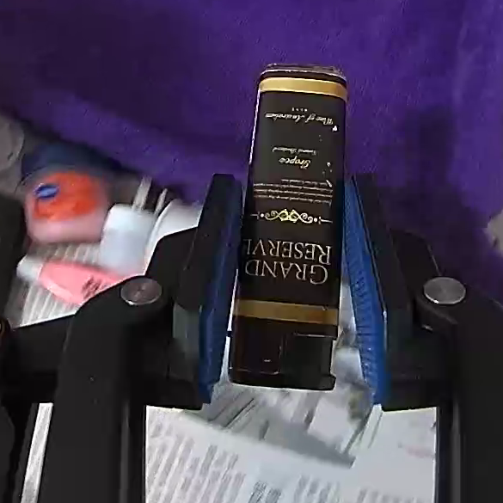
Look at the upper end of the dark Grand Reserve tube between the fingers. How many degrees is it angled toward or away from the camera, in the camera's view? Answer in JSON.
{"direction": "away", "degrees": 11}
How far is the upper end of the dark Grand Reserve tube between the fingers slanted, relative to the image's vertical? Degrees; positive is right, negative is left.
4
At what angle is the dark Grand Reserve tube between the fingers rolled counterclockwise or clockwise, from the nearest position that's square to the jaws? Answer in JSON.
{"direction": "clockwise", "degrees": 5}
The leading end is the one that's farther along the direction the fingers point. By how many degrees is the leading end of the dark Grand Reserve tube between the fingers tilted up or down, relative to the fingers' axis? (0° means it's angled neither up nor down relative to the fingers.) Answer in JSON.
{"direction": "up", "degrees": 47}
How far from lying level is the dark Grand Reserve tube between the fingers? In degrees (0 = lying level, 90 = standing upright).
3°
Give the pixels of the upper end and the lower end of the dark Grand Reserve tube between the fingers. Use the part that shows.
<301, 66> and <277, 387>
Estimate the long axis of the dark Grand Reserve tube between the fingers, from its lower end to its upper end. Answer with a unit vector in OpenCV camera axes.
x=0.09, y=-0.99, z=0.12
